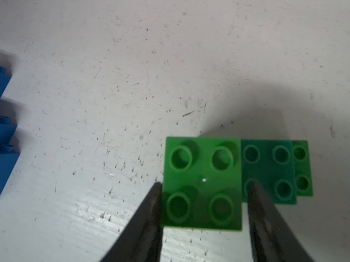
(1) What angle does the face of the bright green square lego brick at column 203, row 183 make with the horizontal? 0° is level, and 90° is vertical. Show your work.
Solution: Normal (right, down, forward): (-0.19, -0.08, -0.98)
Up: (-0.22, -0.05, -0.97)
Result: 2°
